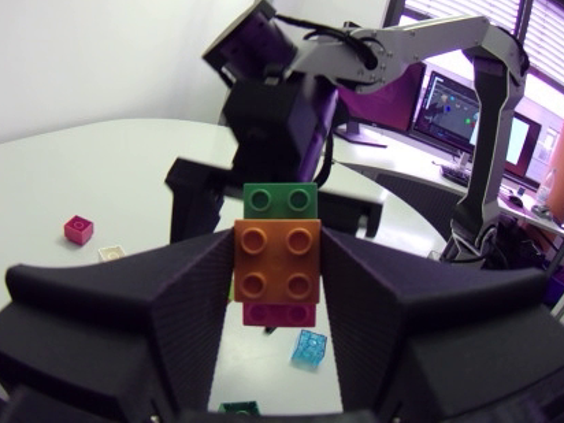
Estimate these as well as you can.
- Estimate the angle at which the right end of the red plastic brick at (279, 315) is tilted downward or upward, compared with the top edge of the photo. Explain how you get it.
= Ends: right (315, 315); left (242, 313)
Result: 2° down
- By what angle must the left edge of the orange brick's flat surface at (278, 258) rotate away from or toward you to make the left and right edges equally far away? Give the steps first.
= Normal (right, down, forward): [-0.07, -0.04, -1.00]
Result: turn it 4° toward me
